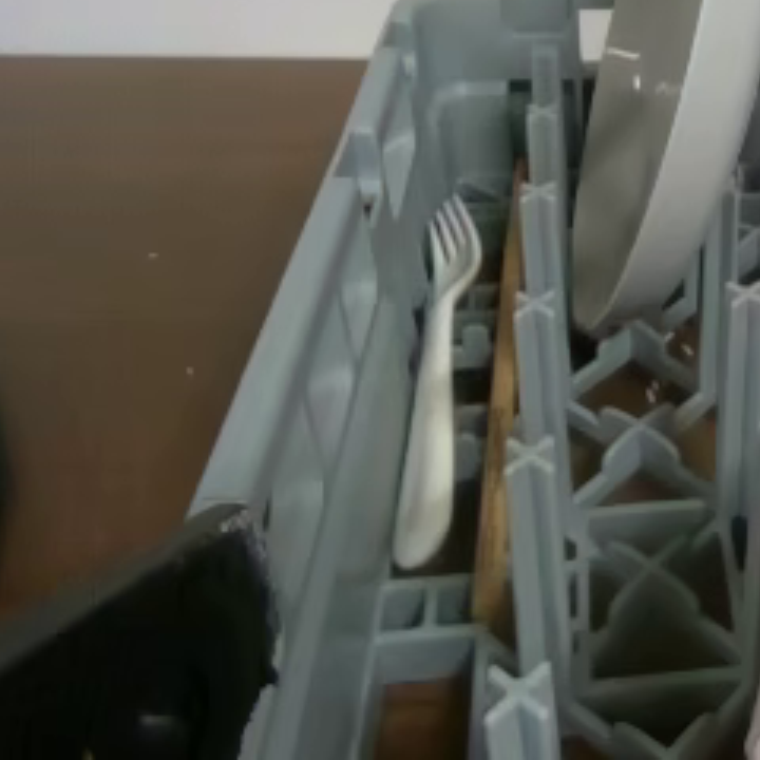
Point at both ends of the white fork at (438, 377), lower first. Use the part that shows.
(414, 568) and (460, 198)

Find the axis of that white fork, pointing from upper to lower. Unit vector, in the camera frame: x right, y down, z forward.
x=-0.11, y=0.69, z=-0.71

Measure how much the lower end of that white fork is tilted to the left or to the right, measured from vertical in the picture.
7 degrees to the left

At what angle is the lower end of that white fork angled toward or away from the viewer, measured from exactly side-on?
47 degrees toward the viewer

